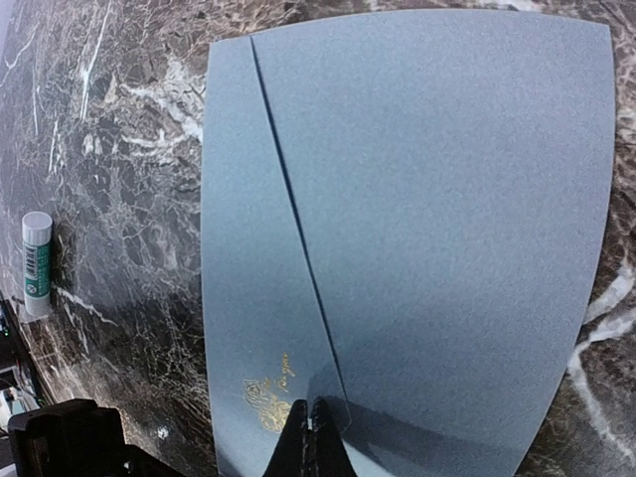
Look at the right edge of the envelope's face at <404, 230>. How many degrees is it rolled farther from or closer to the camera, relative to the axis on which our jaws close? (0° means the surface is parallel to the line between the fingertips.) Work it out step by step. Normal (right, down, forward): (-0.49, 0.13, -0.86)
Line between the fingertips: (1.00, -0.01, 0.02)
Result: 31 deg closer to the camera
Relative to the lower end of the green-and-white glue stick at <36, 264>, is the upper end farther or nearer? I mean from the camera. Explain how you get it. Ends: upper <36, 211>; lower <39, 316>
Axis, lower to upper (right, down, forward): (0.41, -0.83, -0.37)
Result: nearer
